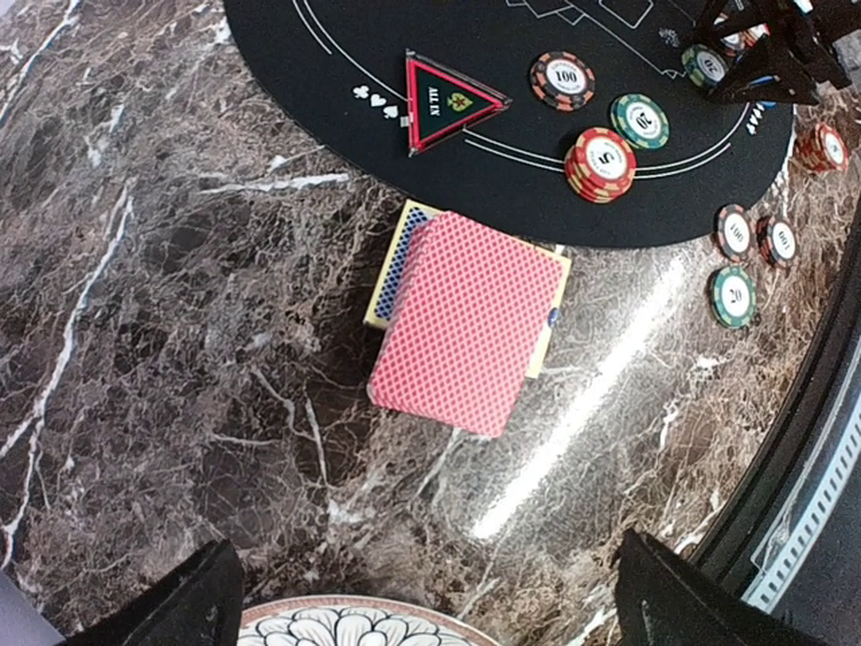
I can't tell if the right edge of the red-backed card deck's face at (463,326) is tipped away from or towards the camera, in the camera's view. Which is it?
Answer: Away from the camera.
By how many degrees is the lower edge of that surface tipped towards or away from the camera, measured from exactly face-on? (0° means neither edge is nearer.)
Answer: Towards the camera by 3°.
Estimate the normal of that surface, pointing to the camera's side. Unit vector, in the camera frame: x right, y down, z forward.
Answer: (0.10, -0.06, -0.99)
